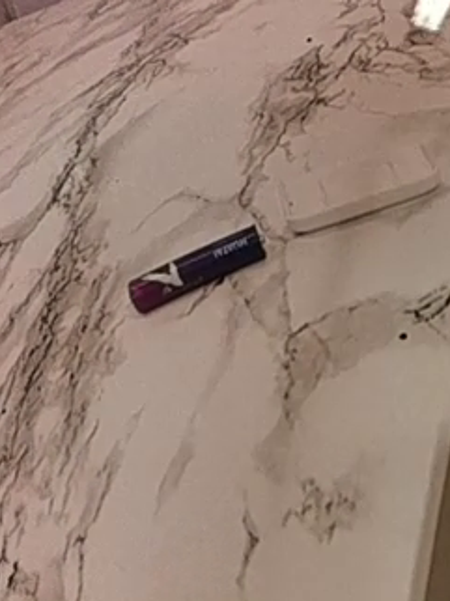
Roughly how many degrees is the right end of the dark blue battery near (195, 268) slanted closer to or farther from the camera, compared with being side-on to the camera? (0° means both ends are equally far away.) Closer to the camera by 8°.
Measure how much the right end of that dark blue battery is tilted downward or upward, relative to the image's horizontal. Upward by 25°.
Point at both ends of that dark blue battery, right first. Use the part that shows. (260, 240) and (131, 300)
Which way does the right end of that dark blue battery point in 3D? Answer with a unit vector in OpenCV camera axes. x=0.92, y=-0.39, z=-0.11
